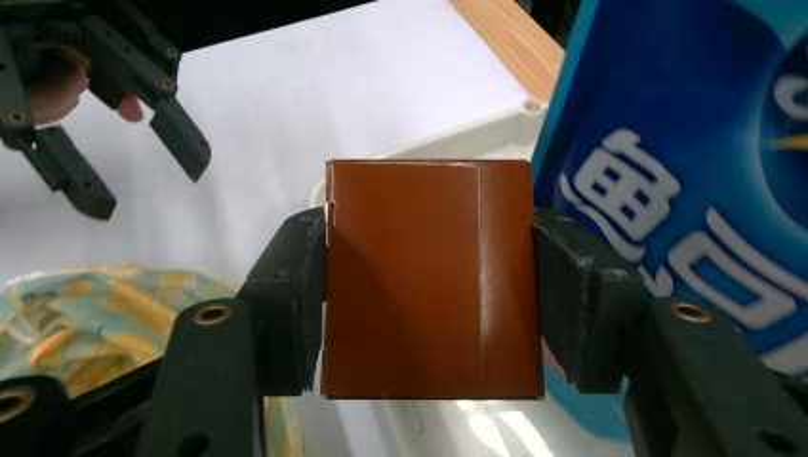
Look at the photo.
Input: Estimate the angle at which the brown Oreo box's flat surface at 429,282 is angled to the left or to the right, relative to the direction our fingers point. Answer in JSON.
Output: {"direction": "none", "degrees": 0}
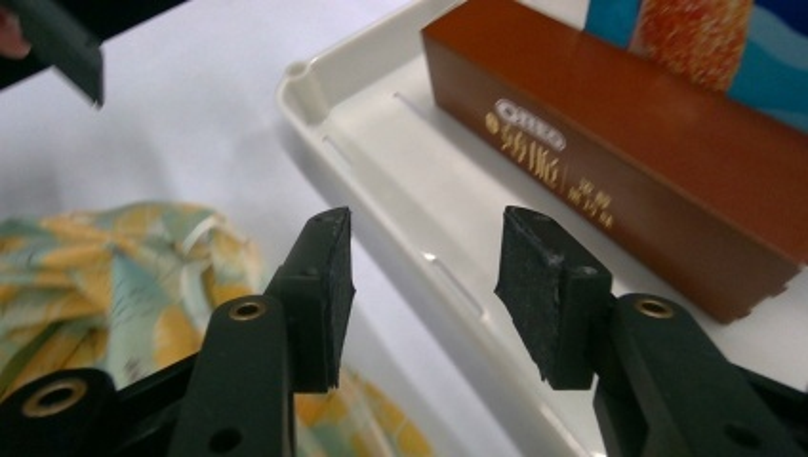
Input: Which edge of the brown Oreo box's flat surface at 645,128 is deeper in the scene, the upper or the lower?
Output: the upper edge
